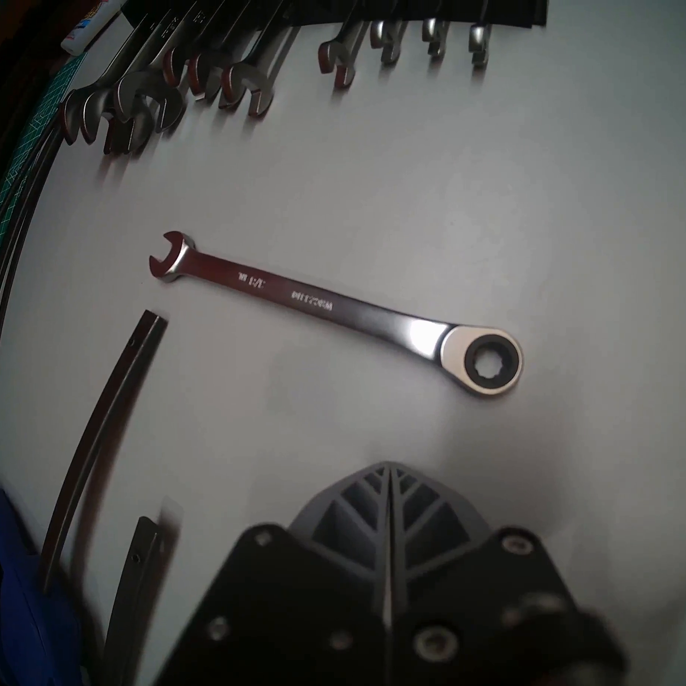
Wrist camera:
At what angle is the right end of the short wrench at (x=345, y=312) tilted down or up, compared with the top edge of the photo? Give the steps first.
Ends: right (x=521, y=372); left (x=152, y=249)
Result: 18° down
